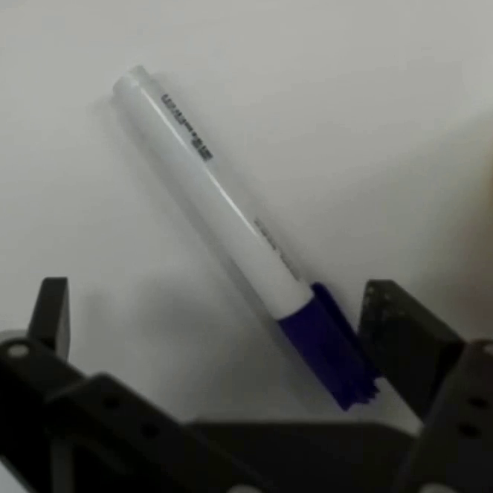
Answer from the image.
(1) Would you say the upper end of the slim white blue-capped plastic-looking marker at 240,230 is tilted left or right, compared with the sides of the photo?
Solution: Left.
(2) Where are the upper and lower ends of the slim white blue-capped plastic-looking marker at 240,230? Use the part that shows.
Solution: 124,75 and 368,401
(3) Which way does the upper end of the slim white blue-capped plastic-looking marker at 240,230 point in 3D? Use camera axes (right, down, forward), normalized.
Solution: x=-0.59, y=-0.81, z=-0.01
